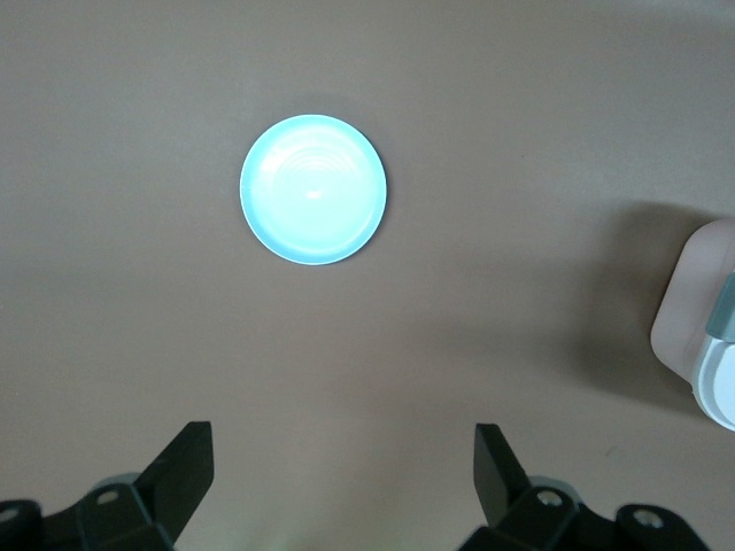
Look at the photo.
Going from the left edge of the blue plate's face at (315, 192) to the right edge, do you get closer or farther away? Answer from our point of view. Closer
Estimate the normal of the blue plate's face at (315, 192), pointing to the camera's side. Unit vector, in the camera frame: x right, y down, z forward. [-0.07, 0.19, -0.98]
